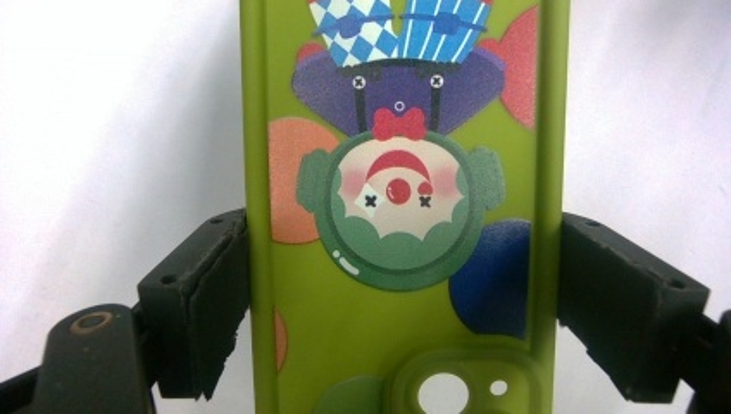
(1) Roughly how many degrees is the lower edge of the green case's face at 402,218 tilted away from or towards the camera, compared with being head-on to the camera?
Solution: Away from the camera by 6 degrees.
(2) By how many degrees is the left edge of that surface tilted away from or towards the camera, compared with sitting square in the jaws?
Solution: Away from the camera by 1 degree.
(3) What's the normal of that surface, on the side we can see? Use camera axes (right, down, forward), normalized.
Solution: x=-0.02, y=0.08, z=-1.00
